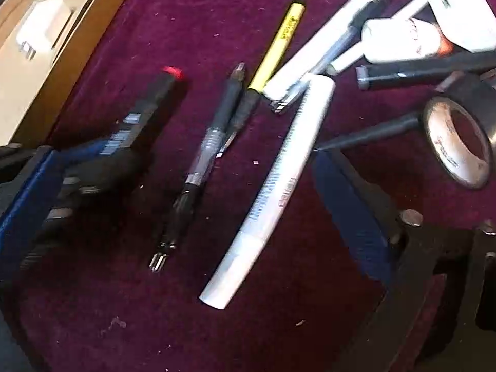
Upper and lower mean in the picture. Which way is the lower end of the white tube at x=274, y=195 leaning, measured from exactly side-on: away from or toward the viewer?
toward
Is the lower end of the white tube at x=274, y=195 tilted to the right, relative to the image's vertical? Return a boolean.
false
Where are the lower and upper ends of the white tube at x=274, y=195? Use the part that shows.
x=209, y=305 and x=326, y=76
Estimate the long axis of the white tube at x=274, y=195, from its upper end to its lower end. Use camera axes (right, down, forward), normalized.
[-0.45, 0.88, -0.15]
